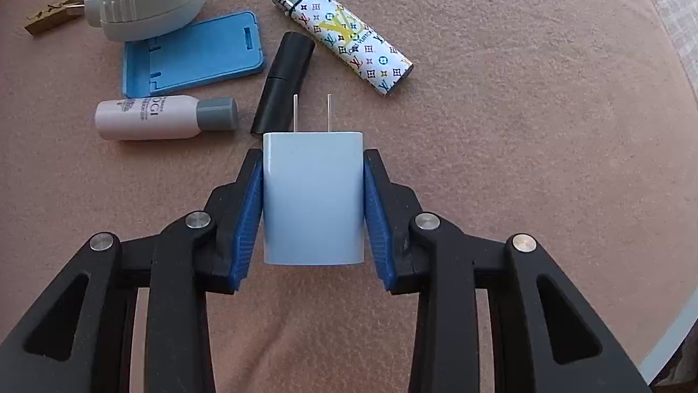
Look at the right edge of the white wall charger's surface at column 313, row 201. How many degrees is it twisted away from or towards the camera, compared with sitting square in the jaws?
0 deg
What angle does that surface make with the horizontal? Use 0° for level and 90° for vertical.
4 deg
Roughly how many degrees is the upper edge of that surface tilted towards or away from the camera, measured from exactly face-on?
2 deg towards
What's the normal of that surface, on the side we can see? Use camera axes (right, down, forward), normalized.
[0.11, 0.02, -0.99]
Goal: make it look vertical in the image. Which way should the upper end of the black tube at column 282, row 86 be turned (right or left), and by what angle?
turn it 20 deg left
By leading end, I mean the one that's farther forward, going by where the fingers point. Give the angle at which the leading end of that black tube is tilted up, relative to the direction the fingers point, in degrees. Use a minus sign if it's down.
54
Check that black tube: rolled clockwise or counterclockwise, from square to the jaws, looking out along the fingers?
clockwise
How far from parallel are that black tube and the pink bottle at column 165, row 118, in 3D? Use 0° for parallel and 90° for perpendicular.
66 deg
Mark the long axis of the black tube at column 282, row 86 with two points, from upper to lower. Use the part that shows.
column 302, row 33 and column 264, row 140
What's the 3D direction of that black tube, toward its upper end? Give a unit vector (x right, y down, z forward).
[0.27, -0.96, 0.03]
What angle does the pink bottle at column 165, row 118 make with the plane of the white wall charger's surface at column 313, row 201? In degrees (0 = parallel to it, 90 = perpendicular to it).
5 deg
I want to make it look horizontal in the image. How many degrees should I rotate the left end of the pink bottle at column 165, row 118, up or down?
turn it 3 deg up
